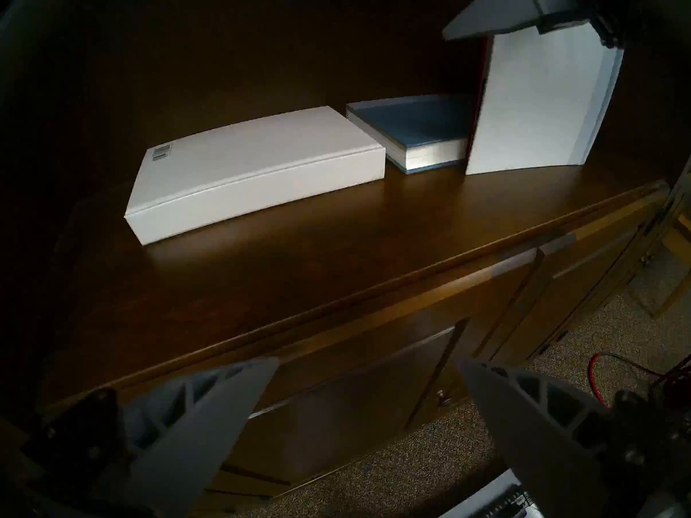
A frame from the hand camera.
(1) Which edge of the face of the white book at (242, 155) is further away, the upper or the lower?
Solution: upper
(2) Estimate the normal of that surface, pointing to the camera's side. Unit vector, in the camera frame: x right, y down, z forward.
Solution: x=-0.05, y=-0.71, z=-0.70
